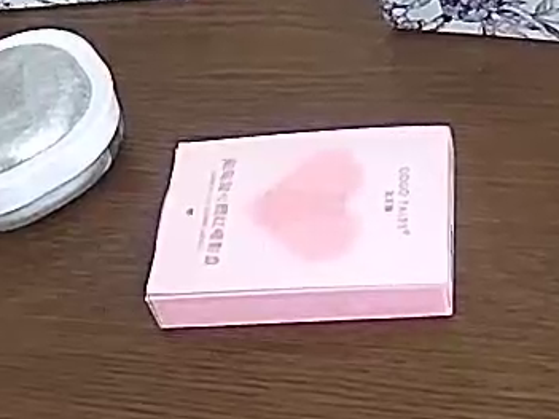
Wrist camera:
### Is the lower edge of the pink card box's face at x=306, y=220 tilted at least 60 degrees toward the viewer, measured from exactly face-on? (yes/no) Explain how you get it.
Normal (right, down, forward): (-0.20, -0.64, -0.74)
Result: no

